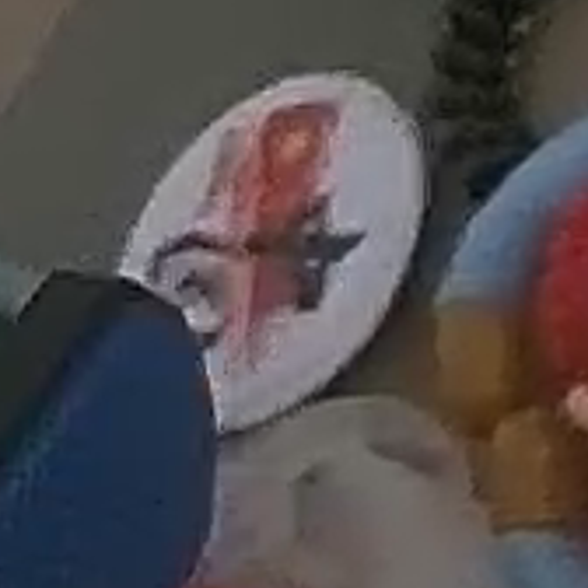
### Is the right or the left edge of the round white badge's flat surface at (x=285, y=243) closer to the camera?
Right

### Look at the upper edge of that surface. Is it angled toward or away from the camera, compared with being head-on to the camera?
Away

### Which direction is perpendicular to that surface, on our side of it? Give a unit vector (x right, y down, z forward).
[-0.62, -0.46, -0.64]

